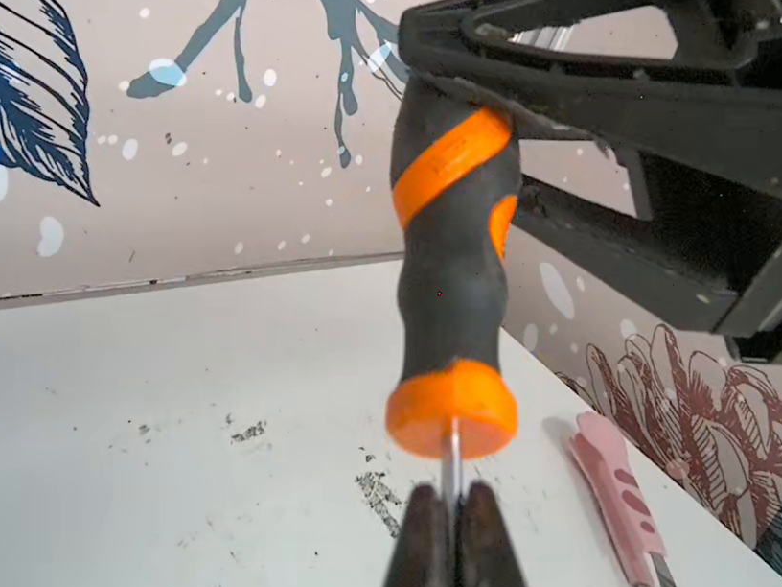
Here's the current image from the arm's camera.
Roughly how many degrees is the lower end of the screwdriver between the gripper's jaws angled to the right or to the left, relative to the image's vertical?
1° to the left
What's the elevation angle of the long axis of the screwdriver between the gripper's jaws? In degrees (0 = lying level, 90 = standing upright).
33°
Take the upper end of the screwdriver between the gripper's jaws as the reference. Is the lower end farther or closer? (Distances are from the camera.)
Closer
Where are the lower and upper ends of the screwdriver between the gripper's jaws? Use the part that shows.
(448,519) and (458,76)
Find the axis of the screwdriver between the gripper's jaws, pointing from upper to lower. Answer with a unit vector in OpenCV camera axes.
x=-0.07, y=0.89, z=-0.46
